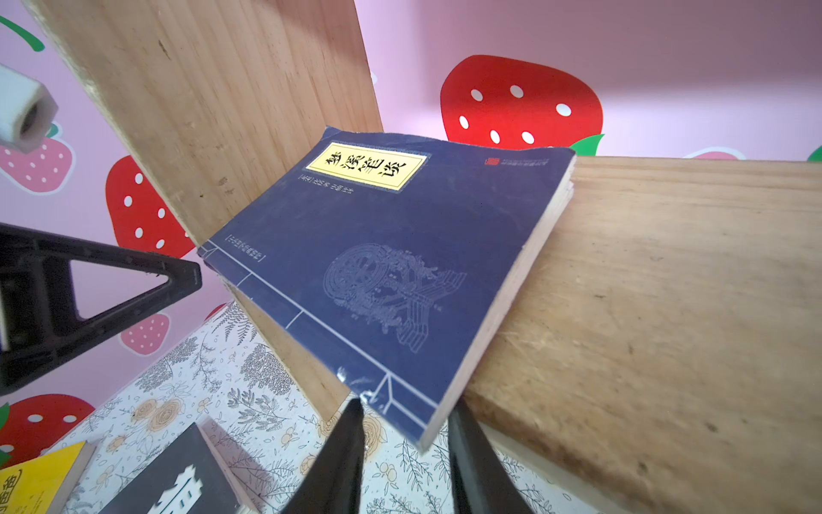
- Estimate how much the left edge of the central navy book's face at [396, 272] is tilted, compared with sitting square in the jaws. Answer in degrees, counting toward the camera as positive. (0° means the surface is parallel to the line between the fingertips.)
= -16
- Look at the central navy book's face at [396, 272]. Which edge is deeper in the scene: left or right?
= Left
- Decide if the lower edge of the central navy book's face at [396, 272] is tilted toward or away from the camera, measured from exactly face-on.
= Toward
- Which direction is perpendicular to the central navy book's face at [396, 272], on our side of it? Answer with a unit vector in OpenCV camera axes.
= [-0.26, -0.67, -0.70]
